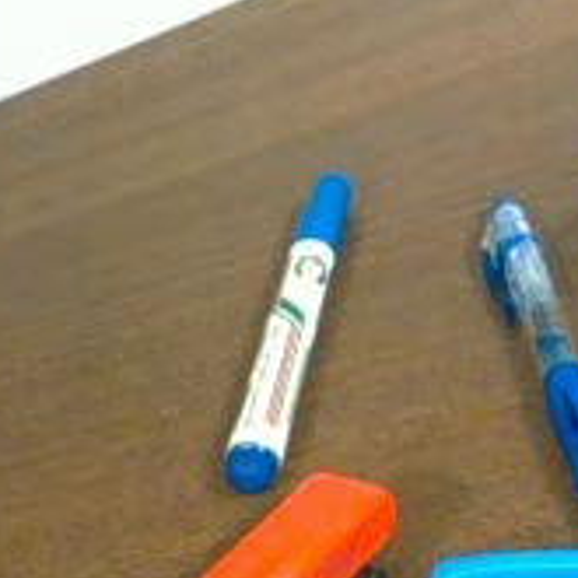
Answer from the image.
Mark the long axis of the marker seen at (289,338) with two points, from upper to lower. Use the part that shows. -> (339,174) and (241,491)
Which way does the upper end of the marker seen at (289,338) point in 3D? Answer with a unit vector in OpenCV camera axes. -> (0.18, -0.60, 0.78)
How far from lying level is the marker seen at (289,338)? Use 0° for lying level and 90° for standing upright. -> 1°.
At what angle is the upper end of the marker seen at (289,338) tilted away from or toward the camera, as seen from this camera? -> 50° away from the camera.
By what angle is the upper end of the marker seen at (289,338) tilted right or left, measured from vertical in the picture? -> 17° right.
